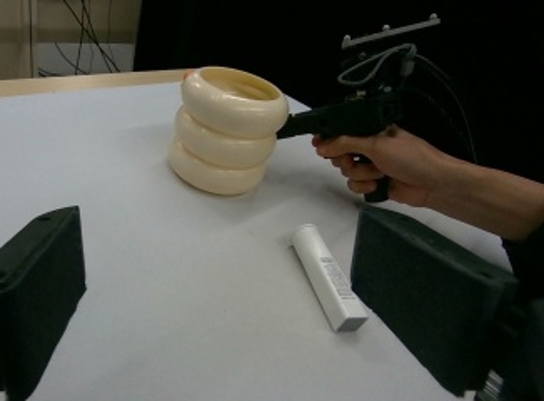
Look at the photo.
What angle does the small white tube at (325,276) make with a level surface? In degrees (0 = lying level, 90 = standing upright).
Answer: 2°
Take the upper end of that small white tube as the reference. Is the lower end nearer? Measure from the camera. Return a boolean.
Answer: true
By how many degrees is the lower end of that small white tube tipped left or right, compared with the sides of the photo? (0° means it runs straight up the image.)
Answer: right by 29°
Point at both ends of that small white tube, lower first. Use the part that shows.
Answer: (355,330) and (298,227)
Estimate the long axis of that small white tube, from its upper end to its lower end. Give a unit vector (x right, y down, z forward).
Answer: (0.32, 0.64, -0.70)
